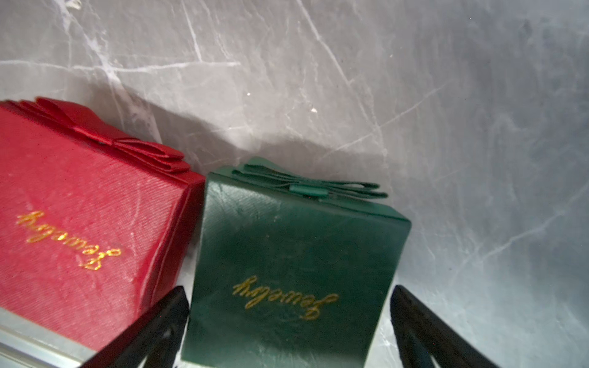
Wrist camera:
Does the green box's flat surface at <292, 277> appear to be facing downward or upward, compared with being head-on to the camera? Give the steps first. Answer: Normal (right, down, forward): [0.00, 0.17, -0.99]
Result: down
